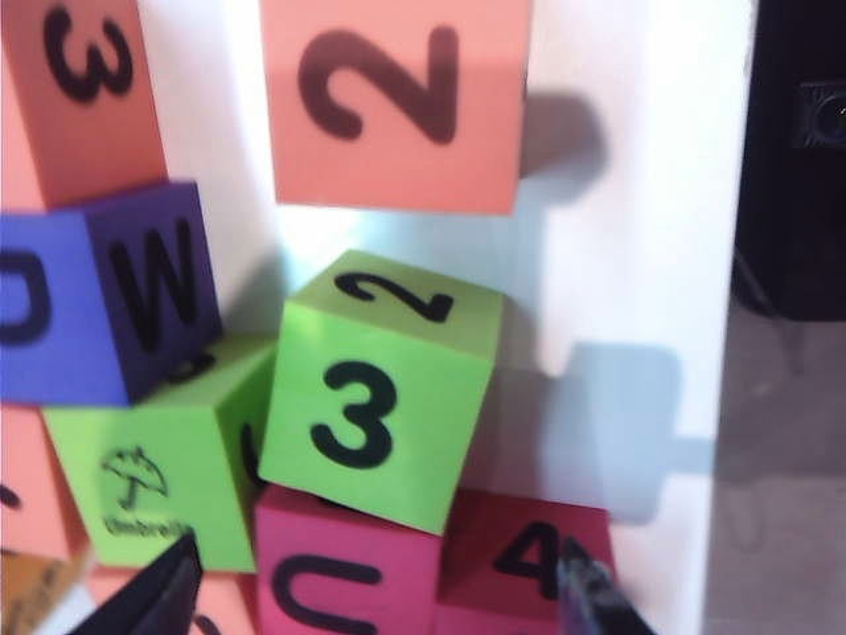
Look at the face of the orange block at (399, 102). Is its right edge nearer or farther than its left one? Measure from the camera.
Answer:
nearer
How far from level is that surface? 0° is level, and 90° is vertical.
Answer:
1°
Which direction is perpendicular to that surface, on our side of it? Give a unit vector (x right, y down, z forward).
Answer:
[-0.17, 0.36, -0.92]
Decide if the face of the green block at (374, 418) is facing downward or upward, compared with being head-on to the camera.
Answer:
downward
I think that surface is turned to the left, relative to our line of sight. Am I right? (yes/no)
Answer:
yes
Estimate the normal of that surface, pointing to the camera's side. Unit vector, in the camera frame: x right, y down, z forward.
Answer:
[-0.17, 0.35, -0.92]
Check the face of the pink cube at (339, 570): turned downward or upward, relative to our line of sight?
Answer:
downward
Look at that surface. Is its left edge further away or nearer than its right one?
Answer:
further away
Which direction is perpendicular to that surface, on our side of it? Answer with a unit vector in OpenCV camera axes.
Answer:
[-0.18, 0.35, -0.92]
